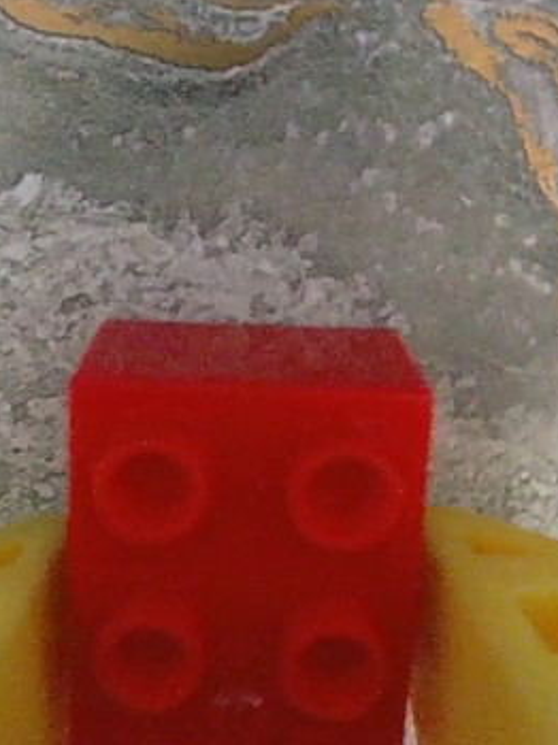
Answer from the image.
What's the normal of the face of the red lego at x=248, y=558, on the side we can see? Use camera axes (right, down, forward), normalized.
(0.05, 0.30, -0.95)
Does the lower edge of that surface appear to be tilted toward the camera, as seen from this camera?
No.
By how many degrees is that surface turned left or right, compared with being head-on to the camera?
1° right.
